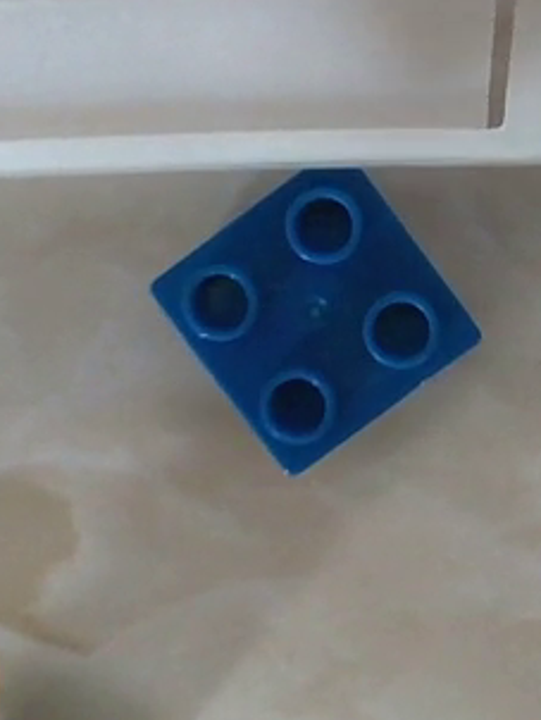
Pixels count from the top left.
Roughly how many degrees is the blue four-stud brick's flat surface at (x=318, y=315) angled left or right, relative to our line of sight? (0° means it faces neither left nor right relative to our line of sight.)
Left by 7°.
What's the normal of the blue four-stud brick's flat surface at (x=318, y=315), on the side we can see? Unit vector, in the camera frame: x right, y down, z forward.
(-0.17, 0.12, -0.98)
